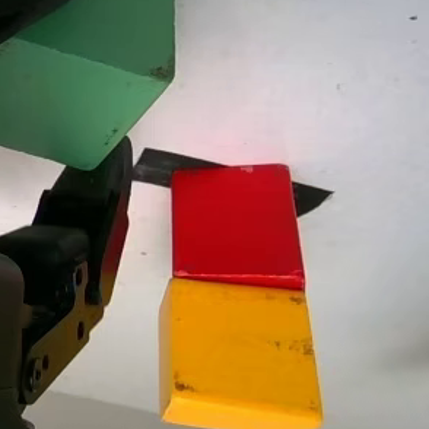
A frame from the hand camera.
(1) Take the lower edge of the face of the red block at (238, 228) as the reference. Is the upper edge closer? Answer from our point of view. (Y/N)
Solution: N
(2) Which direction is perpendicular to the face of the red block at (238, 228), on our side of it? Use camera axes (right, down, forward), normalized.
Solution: x=-0.02, y=-0.44, z=-0.90
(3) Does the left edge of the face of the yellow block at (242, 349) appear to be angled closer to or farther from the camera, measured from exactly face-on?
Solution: closer
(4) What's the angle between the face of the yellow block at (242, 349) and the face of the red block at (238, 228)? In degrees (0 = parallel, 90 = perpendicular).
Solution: 10°
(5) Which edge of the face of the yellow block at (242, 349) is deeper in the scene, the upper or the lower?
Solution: upper
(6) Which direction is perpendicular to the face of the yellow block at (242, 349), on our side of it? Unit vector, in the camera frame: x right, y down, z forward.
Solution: x=0.15, y=-0.45, z=-0.88
